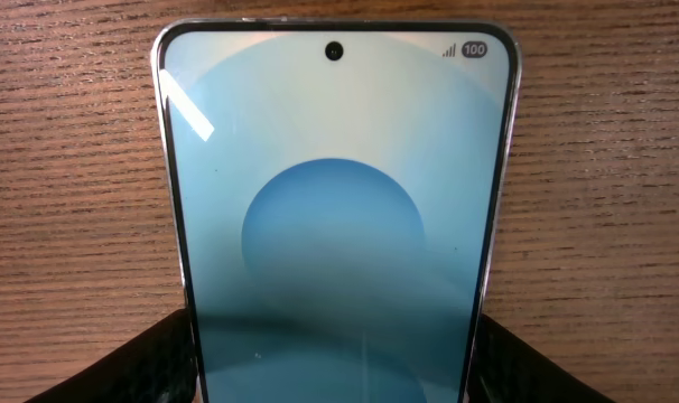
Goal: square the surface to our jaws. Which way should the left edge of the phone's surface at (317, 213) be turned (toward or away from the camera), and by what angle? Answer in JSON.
{"turn": "toward", "degrees": 1}
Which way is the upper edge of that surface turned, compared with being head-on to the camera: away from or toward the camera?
toward
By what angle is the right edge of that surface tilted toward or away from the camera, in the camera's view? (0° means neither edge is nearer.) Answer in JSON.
{"direction": "toward", "degrees": 4}
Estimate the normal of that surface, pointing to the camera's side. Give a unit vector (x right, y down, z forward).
[0.00, 0.30, -0.96]
